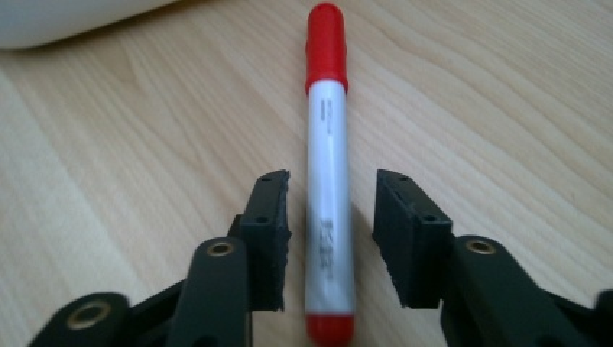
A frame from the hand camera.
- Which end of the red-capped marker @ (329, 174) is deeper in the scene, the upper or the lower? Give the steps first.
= Ends: upper (324, 3); lower (333, 346)
Axis, lower to upper (right, down, forward): (0.00, -0.94, 0.35)
Result: Upper.
